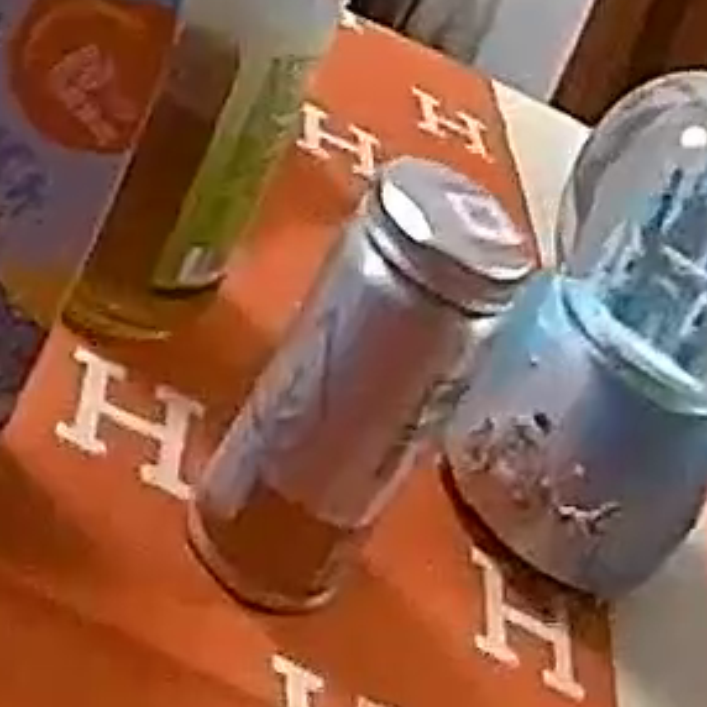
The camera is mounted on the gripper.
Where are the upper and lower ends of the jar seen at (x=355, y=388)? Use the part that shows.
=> (x=466, y=178) and (x=230, y=591)
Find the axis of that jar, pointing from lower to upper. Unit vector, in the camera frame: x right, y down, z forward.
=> [0.47, -0.79, -0.40]
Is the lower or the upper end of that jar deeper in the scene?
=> The lower end
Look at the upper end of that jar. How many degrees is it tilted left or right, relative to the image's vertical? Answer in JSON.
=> {"direction": "right", "degrees": 30}
